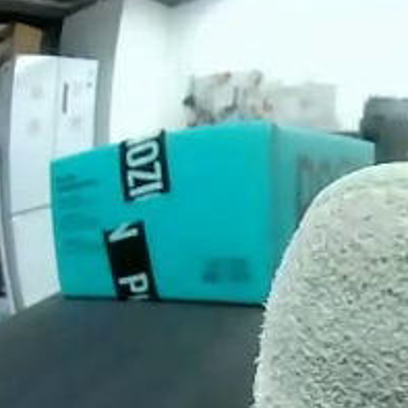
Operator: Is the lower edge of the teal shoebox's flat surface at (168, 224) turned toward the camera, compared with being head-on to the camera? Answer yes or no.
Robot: no
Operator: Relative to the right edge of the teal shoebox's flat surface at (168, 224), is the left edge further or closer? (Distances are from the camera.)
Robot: further
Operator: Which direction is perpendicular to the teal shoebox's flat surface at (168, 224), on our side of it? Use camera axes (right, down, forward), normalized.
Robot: [-0.52, 0.11, -0.85]
